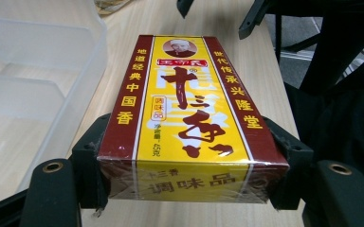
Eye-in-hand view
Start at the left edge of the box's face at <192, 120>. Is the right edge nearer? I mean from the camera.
no
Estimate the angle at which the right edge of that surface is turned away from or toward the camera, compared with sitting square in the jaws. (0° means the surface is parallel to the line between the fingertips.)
away by 1°
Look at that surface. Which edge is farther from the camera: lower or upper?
upper
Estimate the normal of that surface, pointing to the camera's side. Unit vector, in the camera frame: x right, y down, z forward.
x=0.08, y=-0.75, z=-0.66
